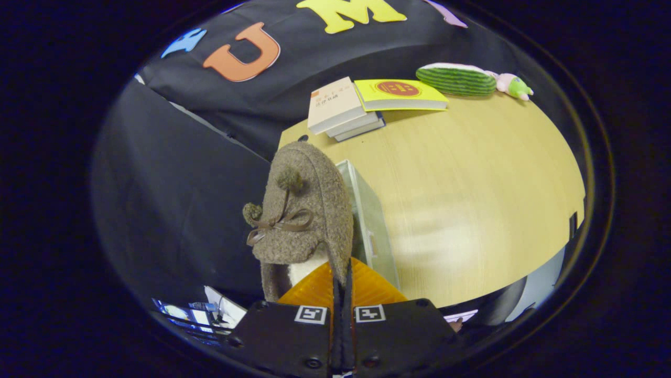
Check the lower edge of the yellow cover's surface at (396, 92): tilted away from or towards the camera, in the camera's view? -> Towards the camera.
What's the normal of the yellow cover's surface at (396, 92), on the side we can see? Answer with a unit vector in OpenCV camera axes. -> (-0.16, -0.46, -0.87)
